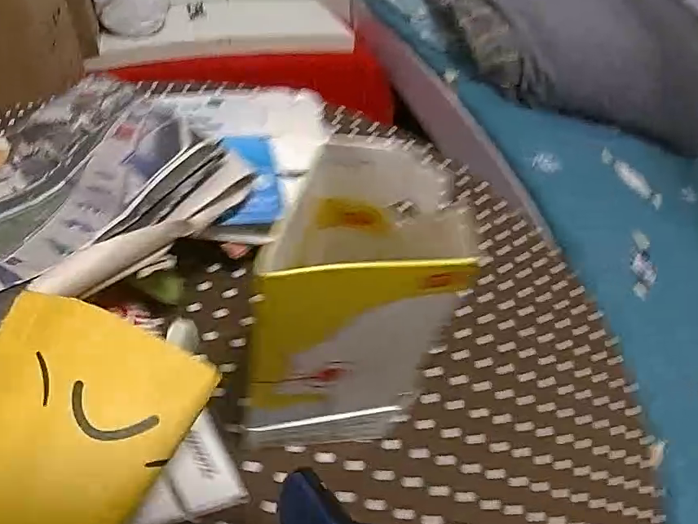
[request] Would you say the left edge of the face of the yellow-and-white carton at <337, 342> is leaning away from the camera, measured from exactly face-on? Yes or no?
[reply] No
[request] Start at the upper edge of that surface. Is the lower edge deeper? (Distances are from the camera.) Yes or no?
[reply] Yes
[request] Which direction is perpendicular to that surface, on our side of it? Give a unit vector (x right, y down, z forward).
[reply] x=0.27, y=0.71, z=-0.65
